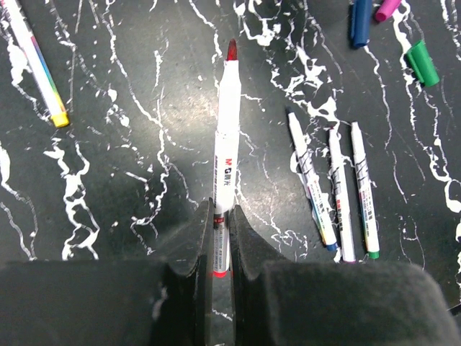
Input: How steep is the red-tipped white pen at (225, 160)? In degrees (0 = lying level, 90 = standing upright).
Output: 27 degrees
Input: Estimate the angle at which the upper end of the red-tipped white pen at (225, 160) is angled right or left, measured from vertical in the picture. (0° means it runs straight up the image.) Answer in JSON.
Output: {"direction": "right", "degrees": 4}
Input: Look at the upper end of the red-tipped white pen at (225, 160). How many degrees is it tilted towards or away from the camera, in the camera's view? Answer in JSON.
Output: {"direction": "towards", "degrees": 34}
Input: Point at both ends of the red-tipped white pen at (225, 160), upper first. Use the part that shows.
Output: (234, 39) and (218, 277)
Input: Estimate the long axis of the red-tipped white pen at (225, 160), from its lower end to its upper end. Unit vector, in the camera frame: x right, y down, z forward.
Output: [0.07, -0.86, -0.51]
